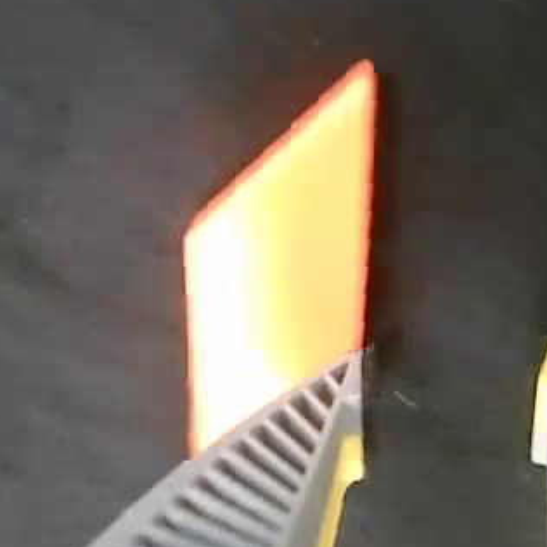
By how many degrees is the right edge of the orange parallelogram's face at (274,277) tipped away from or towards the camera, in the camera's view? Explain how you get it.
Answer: Normal (right, down, forward): x=-0.10, y=0.48, z=-0.87
Result: 7 deg towards the camera
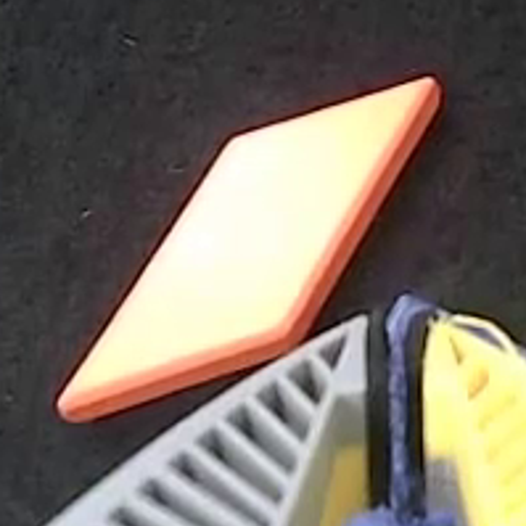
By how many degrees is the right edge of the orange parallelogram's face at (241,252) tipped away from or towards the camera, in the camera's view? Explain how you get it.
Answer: Normal (right, down, forward): x=-0.29, y=-0.38, z=-0.88
Result: 20 deg towards the camera
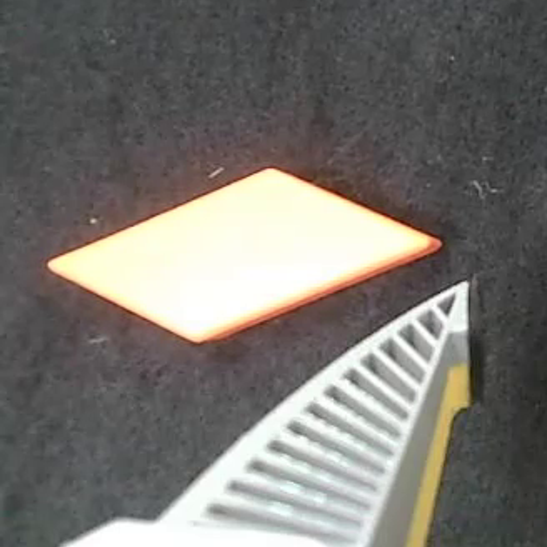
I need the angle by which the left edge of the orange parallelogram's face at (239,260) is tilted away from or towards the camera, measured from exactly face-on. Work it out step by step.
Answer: Normal (right, down, forward): x=-0.46, y=-0.11, z=-0.88
Result: 30 deg away from the camera
